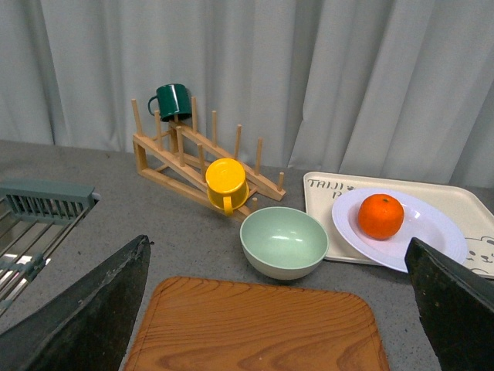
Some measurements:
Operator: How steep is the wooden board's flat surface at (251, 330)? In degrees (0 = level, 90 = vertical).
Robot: 2 deg.
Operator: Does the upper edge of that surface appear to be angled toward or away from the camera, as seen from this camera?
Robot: Away.
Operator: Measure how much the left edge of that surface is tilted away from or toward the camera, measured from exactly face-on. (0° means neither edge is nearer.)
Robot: Toward by 5 deg.
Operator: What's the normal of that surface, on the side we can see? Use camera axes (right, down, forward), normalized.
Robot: (0.07, -0.84, -0.54)
